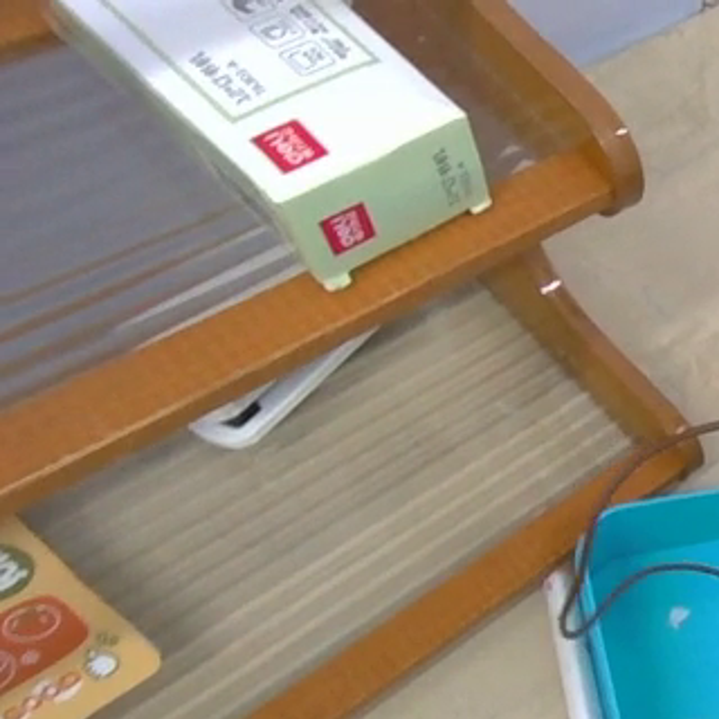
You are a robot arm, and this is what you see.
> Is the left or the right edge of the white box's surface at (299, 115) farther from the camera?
Left
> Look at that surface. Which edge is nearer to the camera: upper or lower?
Lower
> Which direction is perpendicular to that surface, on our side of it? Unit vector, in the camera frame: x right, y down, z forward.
(-0.21, -0.52, -0.83)
